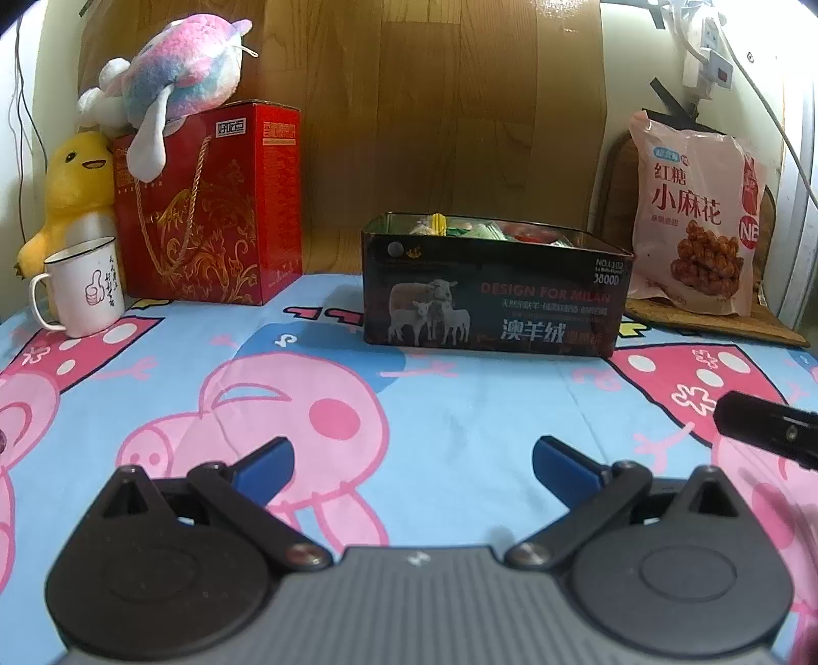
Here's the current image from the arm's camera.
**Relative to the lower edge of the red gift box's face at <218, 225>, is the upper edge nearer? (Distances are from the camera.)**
yes

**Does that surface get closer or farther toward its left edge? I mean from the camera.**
farther

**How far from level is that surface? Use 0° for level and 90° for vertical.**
89 deg

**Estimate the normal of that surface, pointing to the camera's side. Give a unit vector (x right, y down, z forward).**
x=-0.12, y=0.43, z=-0.89

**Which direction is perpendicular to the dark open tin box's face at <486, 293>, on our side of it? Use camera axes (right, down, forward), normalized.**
x=-0.06, y=0.41, z=-0.91

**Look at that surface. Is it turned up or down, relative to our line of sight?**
down

